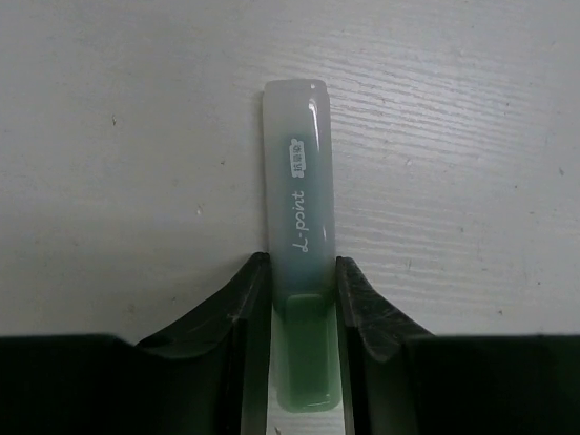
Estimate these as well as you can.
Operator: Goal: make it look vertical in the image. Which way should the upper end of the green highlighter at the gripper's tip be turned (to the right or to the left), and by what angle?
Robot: Turn it 2° to the right
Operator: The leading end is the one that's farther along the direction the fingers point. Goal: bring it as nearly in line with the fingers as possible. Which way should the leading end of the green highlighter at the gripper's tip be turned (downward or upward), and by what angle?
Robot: Turn it 40° downward
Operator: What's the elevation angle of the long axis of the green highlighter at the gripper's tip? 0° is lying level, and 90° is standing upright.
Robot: 3°
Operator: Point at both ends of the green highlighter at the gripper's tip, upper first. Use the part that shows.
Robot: 297,79 and 310,411
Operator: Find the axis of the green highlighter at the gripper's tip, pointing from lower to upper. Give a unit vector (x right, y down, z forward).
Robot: x=-0.04, y=-1.00, z=0.00
